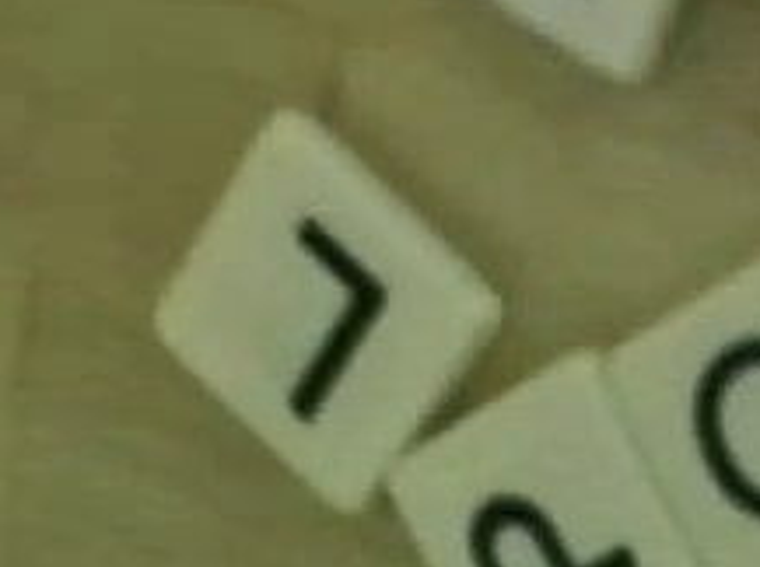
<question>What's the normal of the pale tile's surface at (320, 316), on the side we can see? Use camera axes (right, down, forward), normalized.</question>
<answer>[-0.54, 0.05, -0.84]</answer>
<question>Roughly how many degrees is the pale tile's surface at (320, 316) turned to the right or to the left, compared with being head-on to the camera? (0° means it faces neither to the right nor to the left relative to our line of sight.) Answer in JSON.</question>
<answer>{"direction": "left", "degrees": 34}</answer>
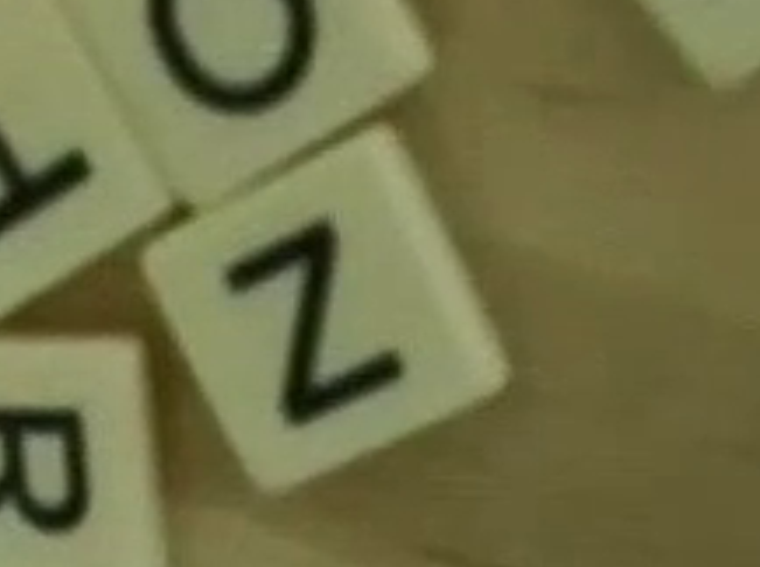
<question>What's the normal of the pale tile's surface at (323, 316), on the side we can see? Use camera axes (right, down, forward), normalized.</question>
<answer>[-0.27, 0.22, -0.94]</answer>
